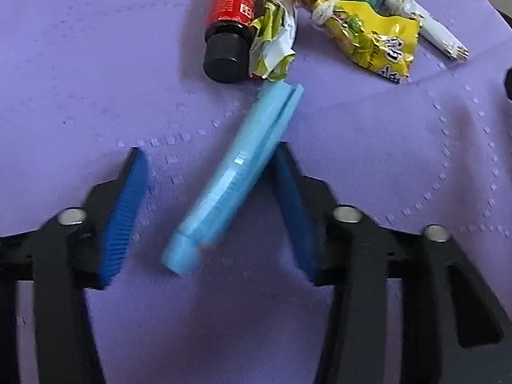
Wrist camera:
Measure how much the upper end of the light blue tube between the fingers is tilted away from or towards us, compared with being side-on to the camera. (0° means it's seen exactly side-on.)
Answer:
Away by 20 degrees
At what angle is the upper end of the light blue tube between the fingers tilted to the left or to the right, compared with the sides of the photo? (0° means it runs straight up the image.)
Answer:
Right by 31 degrees
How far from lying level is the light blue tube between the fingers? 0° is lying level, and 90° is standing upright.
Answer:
1 degree
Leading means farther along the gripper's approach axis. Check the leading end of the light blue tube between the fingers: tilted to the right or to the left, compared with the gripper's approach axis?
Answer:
Right
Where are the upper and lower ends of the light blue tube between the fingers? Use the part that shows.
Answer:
column 288, row 78 and column 172, row 272
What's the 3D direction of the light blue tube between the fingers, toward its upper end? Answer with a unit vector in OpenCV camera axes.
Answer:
(0.45, -0.84, 0.30)
